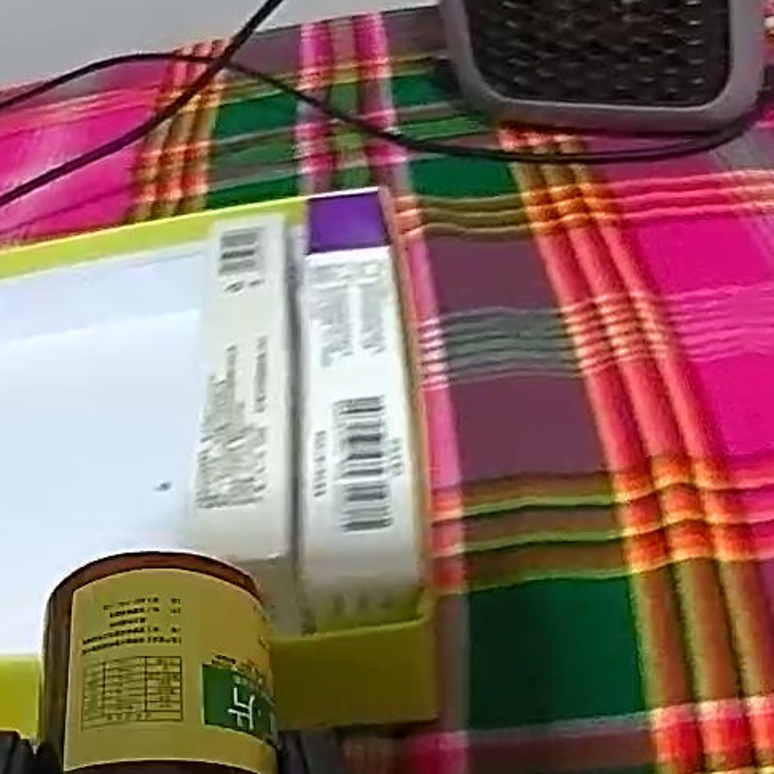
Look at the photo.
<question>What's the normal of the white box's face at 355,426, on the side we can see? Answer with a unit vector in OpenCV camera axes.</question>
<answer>x=-0.09, y=-0.75, z=-0.66</answer>
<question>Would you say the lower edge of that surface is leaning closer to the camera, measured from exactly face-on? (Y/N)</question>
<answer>Y</answer>
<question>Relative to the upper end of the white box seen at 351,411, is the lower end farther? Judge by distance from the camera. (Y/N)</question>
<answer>N</answer>
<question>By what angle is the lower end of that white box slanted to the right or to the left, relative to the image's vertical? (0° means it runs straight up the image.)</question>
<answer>3 deg right</answer>
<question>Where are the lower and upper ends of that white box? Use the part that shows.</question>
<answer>358,629 and 338,194</answer>
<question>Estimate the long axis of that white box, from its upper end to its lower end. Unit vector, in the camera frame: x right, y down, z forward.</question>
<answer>x=0.06, y=0.66, z=-0.75</answer>
